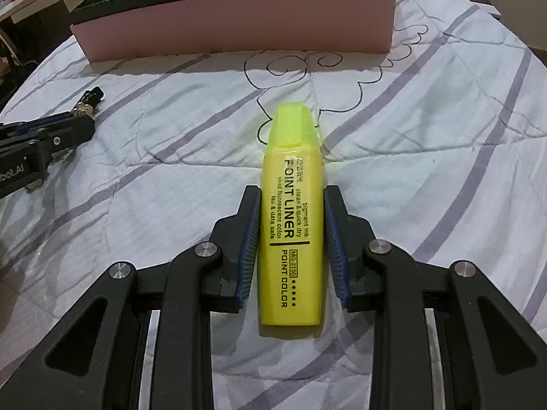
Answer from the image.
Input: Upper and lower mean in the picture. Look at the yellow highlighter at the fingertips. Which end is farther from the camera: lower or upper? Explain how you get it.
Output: Ends: upper (292, 102); lower (288, 325)
Axis, lower to upper (right, down, forward): x=0.04, y=-0.94, z=0.34
Result: upper
